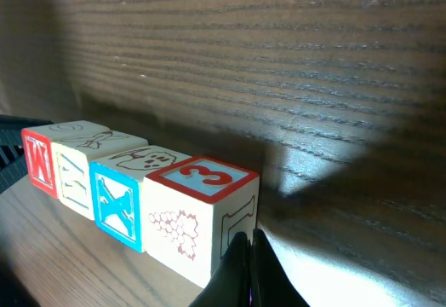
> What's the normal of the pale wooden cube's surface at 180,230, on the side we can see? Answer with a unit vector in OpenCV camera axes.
(-0.59, 0.22, -0.78)
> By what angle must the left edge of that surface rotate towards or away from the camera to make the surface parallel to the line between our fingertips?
Turn it towards the camera by 31°.
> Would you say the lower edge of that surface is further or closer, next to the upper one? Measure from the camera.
Further.
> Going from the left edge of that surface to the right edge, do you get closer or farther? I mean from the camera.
Closer.
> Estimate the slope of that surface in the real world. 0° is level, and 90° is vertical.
1°.
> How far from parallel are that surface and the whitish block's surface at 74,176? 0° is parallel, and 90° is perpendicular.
1°.
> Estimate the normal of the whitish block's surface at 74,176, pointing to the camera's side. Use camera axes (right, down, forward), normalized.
(-0.59, 0.21, -0.78)
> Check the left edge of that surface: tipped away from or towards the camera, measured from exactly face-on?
Away from the camera.
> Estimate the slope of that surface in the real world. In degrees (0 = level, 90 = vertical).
1°.
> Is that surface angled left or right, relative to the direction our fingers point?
Left.
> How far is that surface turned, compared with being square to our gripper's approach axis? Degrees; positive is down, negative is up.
-10
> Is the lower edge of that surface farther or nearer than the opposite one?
Farther.
